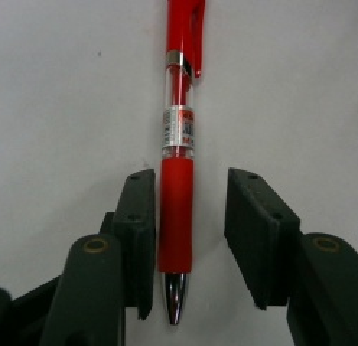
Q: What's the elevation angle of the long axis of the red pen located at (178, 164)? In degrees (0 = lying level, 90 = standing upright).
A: 0°.
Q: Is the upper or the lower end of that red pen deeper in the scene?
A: The upper end.
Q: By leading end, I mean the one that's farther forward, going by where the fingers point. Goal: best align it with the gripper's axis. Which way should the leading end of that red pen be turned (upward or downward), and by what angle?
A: Turn it 58° downward.
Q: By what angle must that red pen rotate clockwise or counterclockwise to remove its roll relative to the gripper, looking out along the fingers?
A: Turn it 3° counterclockwise.
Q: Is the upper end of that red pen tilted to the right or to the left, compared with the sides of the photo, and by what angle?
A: 2° to the right.
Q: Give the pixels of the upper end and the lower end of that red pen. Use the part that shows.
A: (183, 0) and (172, 323)
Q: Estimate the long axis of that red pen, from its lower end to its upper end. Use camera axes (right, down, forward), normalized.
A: (0.03, -0.97, 0.26)
